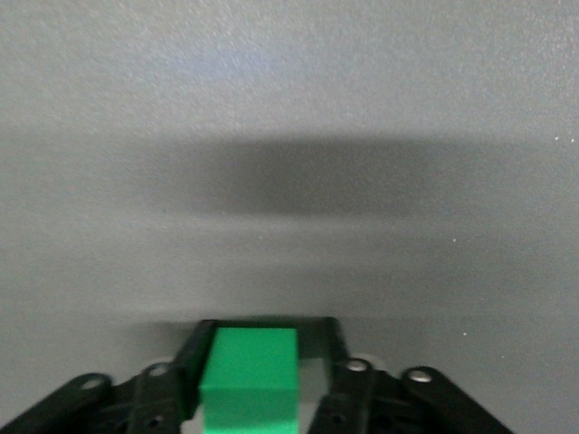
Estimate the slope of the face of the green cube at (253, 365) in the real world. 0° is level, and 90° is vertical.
89°.
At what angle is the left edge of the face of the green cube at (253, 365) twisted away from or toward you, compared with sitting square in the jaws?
2° toward.
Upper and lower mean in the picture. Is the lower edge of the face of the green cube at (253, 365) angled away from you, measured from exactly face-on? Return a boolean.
False
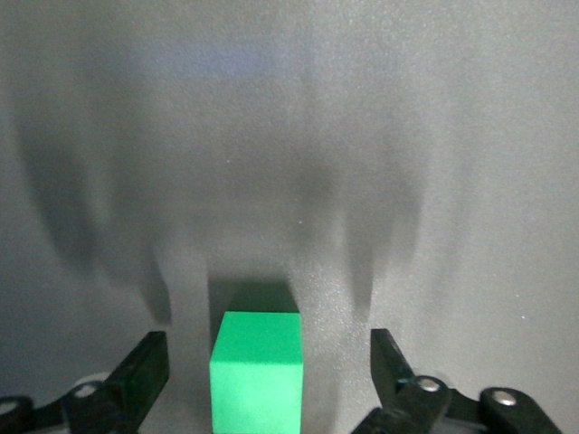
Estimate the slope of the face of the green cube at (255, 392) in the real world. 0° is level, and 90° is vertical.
6°.
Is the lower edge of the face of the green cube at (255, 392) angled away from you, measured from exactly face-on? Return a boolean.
True
